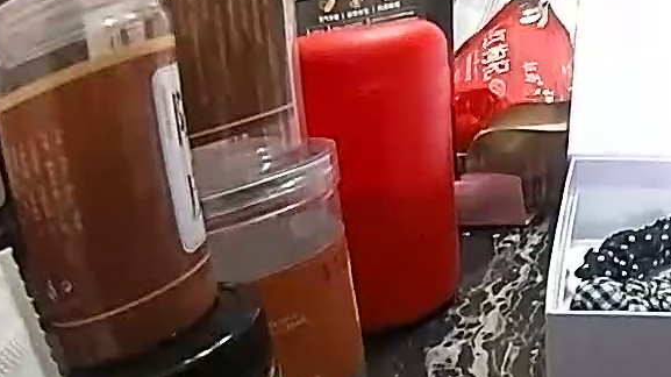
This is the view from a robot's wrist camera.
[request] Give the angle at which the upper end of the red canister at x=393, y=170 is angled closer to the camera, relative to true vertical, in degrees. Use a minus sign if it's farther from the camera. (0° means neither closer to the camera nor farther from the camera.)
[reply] -1
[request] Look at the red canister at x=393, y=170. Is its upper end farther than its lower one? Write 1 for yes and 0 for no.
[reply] 0
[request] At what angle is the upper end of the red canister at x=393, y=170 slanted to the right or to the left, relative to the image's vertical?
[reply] 8 degrees to the left
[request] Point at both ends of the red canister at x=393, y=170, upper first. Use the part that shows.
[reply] x=376, y=19 and x=416, y=322
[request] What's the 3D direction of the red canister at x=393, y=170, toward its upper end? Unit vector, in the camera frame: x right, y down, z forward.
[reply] (-0.20, -0.95, -0.23)
